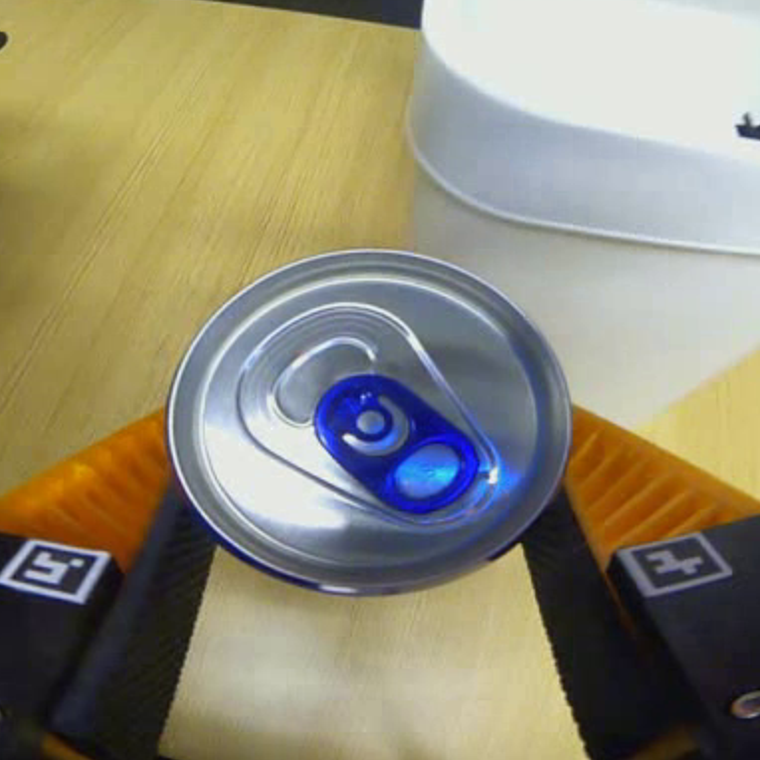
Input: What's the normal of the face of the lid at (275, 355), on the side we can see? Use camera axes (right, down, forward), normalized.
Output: (0.08, -0.07, -0.99)
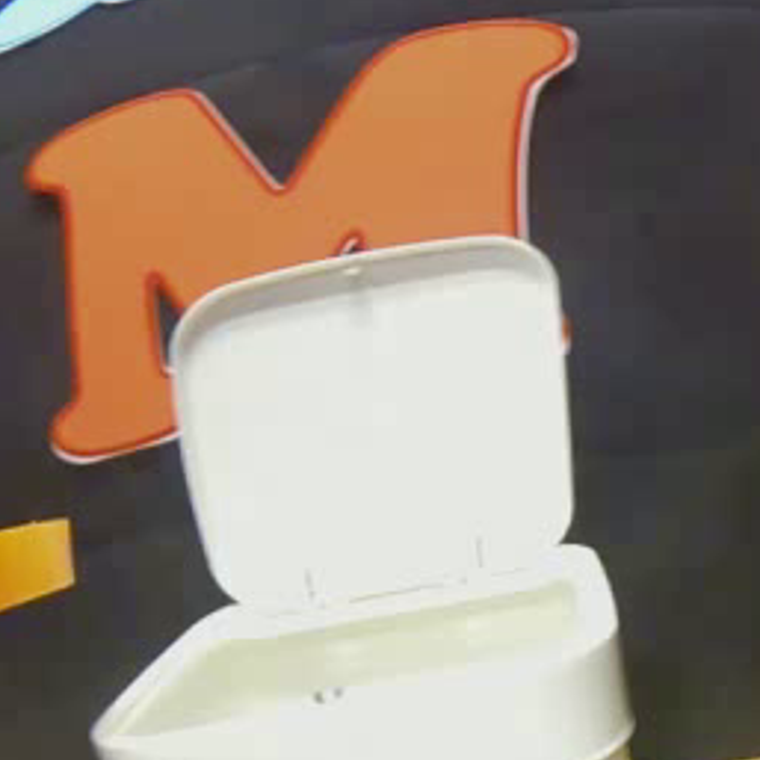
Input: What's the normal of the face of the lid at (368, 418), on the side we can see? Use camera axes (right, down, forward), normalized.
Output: (-0.11, 0.07, -0.99)
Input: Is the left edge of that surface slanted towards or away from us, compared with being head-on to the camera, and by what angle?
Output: Away by 7°
